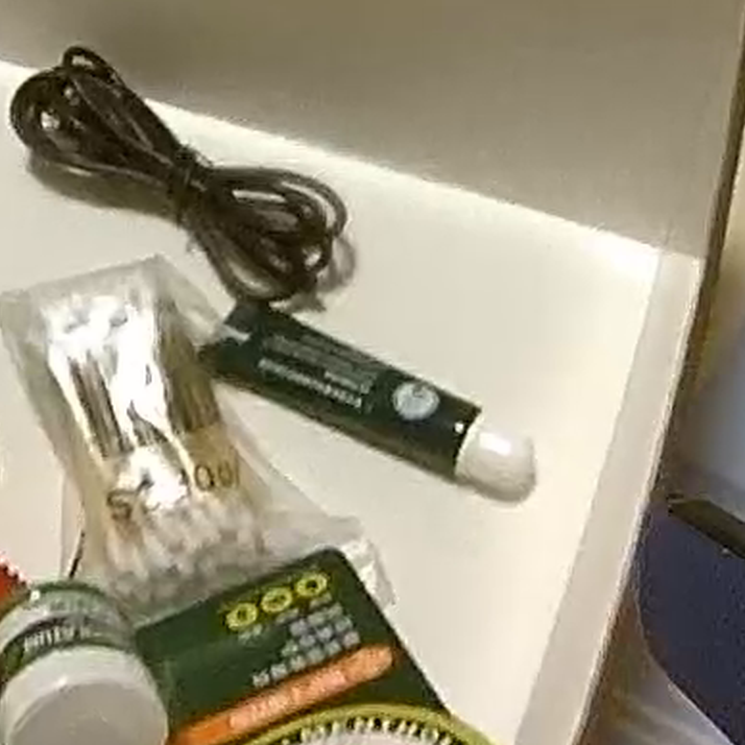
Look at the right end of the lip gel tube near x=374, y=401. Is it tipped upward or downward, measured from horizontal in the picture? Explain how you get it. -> Ends: right x=533, y=480; left x=216, y=321
Result: downward
